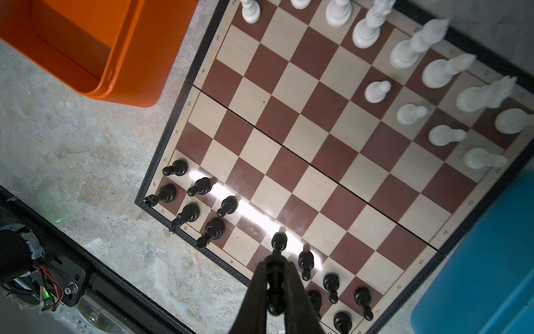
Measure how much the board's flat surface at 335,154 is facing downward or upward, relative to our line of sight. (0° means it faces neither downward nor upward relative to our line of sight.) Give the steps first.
Normal (right, down, forward): (-0.19, 0.15, -0.97)
Result: Downward by 6 degrees.
